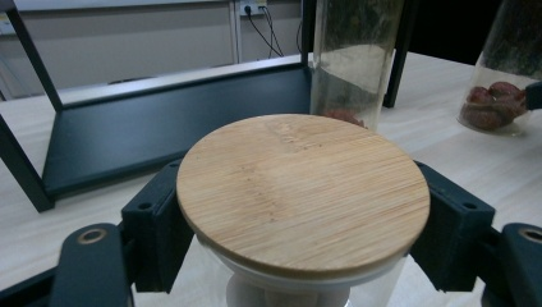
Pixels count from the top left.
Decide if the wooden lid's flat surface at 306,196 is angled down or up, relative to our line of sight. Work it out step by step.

Normal (right, down, forward): (0.02, -0.82, -0.57)
Result: Up.

